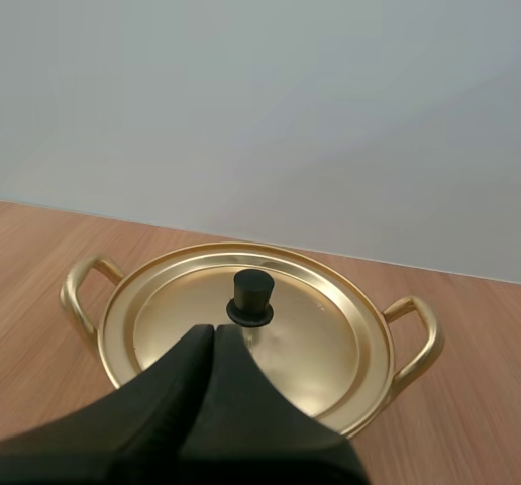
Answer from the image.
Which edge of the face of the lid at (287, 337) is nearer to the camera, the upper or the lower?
The lower edge.
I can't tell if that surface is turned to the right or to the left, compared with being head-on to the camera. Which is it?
To the right.
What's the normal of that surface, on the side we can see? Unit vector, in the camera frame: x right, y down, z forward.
x=0.08, y=-0.86, z=-0.50
